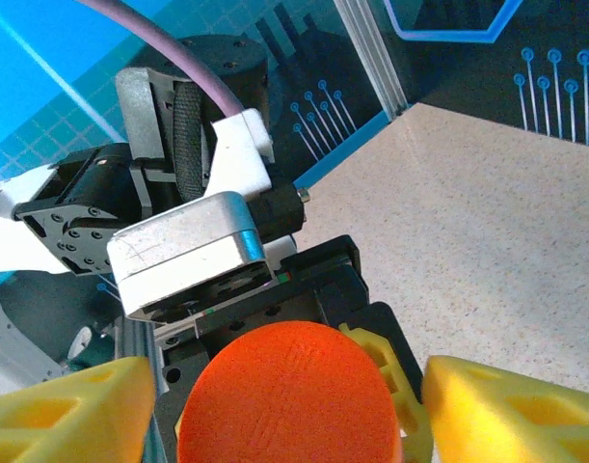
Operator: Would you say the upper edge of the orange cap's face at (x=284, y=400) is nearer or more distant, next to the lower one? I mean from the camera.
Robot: More distant
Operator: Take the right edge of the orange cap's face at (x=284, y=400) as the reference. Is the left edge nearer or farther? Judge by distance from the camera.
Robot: Farther
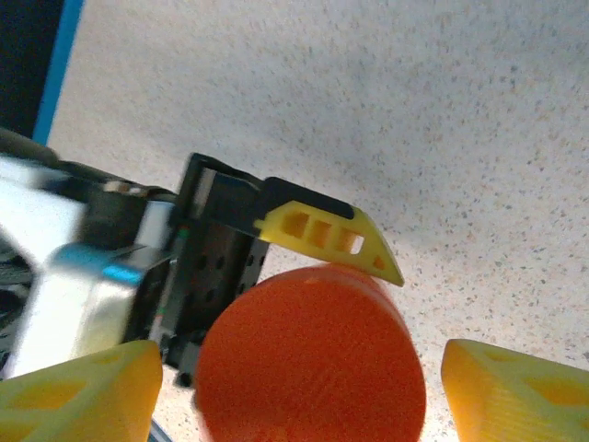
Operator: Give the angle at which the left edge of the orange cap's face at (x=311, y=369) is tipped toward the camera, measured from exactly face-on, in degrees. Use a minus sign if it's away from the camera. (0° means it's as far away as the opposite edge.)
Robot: -7
